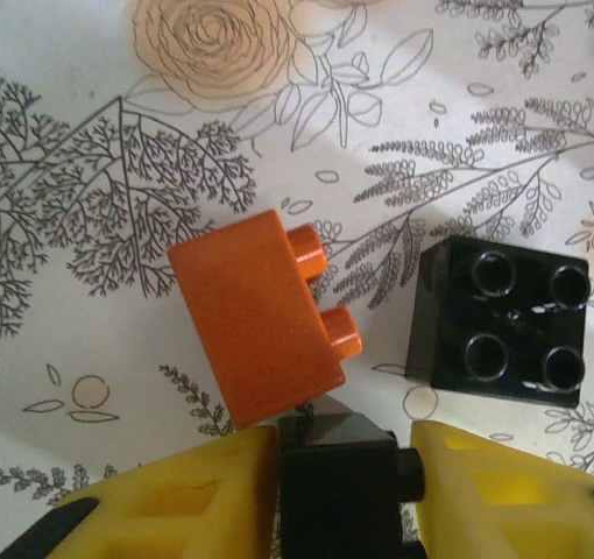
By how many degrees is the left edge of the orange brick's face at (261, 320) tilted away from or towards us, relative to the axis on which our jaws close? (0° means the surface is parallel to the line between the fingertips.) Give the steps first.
Normal (right, down, forward): x=0.01, y=-0.13, z=-0.99
Line between the fingertips: x=1.00, y=-0.02, z=-0.10
Result: 6 deg towards
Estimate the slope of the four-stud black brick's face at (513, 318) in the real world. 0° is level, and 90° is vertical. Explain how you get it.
Normal (right, down, forward): x=-0.02, y=-0.14, z=-0.99
Up: x=0.04, y=-0.13, z=-0.99
Result: 3 deg
